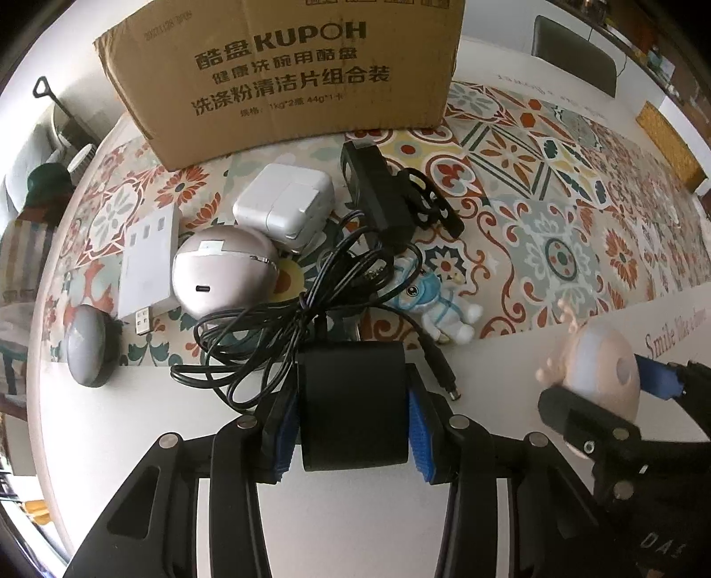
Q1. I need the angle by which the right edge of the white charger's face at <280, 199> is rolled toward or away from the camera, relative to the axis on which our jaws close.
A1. Toward by 3 degrees.

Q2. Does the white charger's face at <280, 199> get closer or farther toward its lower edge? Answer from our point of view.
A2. Closer.

